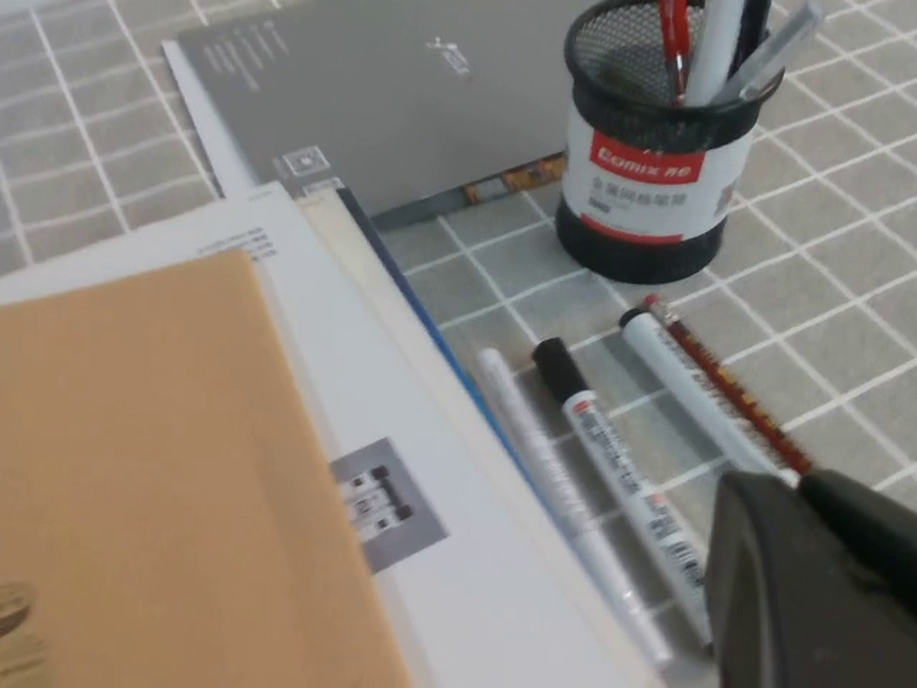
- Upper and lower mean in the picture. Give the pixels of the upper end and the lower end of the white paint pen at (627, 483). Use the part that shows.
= (541, 343) and (722, 637)
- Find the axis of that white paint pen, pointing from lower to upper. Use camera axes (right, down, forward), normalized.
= x=-0.39, y=-0.73, z=0.57
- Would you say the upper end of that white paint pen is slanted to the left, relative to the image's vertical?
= Yep
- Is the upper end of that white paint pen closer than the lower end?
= Nope
